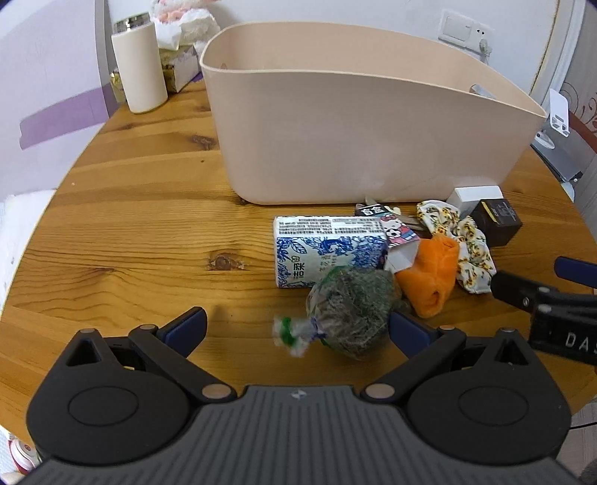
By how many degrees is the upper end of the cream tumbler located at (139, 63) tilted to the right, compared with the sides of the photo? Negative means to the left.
-10
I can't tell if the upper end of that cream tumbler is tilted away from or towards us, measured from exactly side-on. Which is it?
towards us
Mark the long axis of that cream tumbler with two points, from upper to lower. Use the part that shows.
(132, 16) and (149, 110)
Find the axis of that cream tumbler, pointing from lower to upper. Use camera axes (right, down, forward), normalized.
[0.08, -0.57, -0.81]
